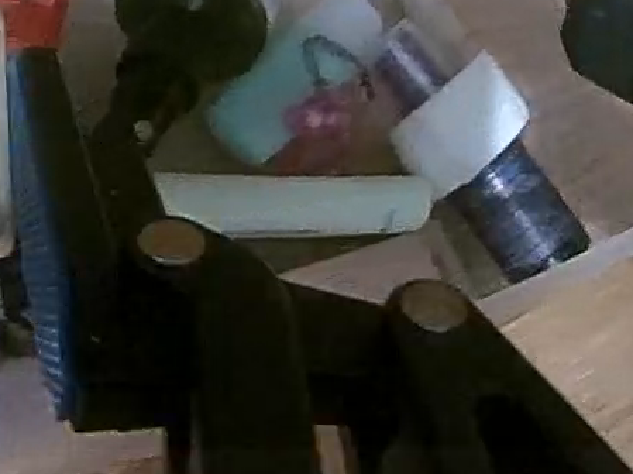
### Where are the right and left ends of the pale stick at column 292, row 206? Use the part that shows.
column 433, row 208 and column 150, row 198

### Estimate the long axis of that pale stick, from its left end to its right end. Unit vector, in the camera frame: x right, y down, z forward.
[0.84, 0.04, 0.54]

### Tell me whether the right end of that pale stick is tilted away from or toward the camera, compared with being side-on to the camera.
Away.

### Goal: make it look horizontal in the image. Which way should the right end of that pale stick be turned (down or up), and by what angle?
Turn it 2 deg up.

